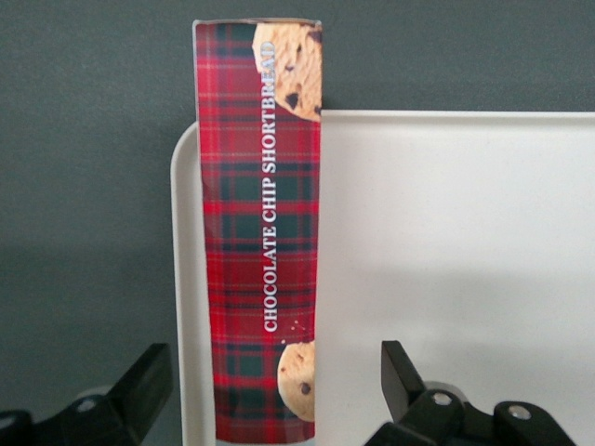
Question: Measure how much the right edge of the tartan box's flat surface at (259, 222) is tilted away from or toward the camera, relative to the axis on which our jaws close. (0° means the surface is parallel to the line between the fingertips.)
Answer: 0 degrees

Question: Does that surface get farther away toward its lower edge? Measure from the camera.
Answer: yep

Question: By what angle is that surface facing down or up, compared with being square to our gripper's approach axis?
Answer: down by 1 degree

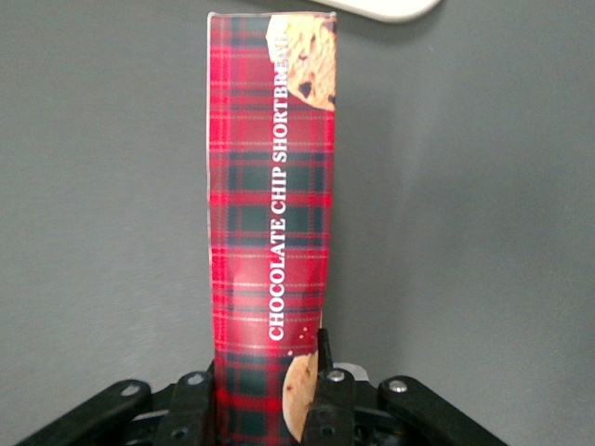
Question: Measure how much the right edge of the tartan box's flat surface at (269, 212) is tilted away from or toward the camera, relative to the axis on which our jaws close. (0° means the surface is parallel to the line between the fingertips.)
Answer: toward by 3 degrees

